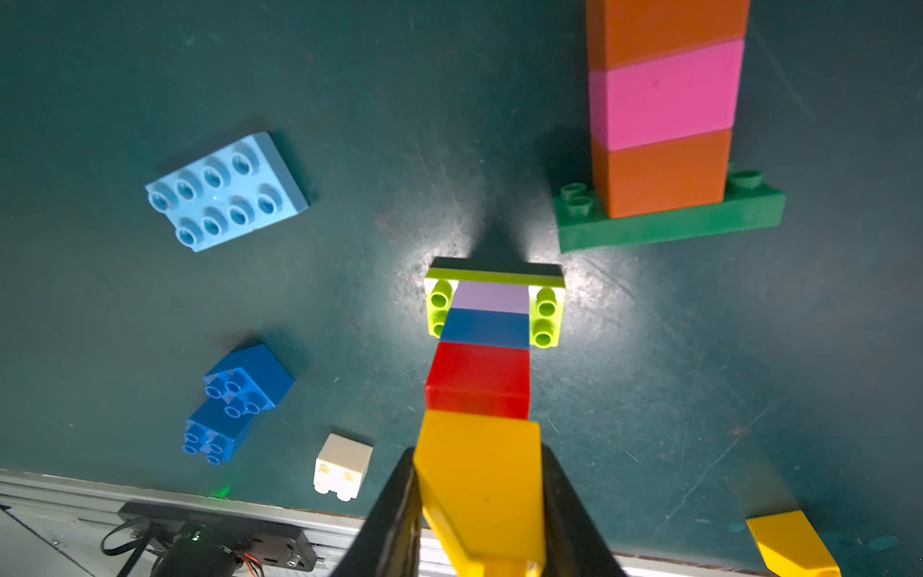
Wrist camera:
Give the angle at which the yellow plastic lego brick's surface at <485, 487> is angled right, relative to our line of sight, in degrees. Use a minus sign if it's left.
-1
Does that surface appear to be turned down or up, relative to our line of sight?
up
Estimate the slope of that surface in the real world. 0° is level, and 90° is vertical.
78°
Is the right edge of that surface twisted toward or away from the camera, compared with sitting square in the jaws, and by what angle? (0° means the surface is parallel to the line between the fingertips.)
toward the camera by 3°
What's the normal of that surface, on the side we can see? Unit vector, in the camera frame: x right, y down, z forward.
(-0.07, -0.73, -0.68)
